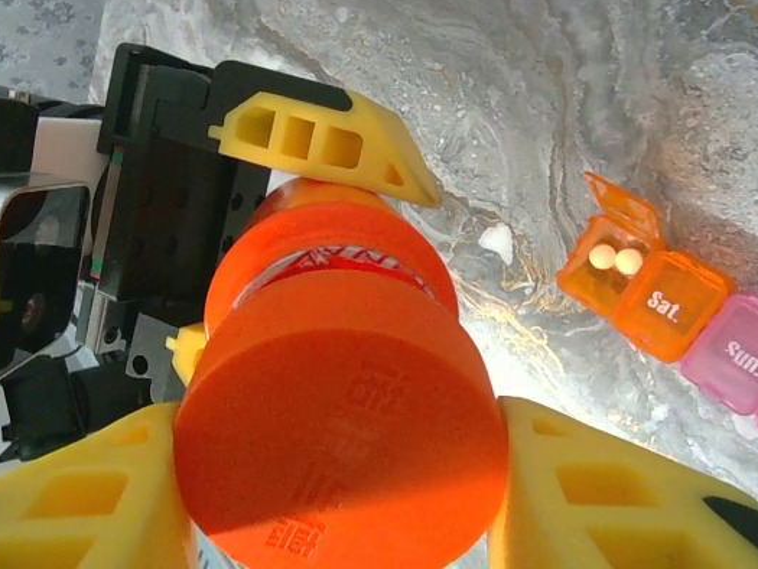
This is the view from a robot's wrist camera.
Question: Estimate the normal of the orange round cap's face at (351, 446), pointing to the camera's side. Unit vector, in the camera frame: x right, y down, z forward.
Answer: (0.10, 0.38, -0.92)

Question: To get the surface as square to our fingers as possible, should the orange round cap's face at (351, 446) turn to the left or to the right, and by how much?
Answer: Turn it left by 1 deg.

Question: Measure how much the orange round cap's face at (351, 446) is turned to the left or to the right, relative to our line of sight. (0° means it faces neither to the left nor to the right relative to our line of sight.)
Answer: Right by 4 deg.

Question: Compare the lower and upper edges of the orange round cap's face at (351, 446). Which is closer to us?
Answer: Upper.

